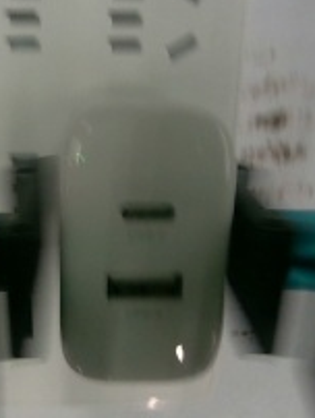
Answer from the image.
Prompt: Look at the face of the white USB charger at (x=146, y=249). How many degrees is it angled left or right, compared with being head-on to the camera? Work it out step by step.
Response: Normal (right, down, forward): (0.14, 0.20, -0.97)
Result: 7° right

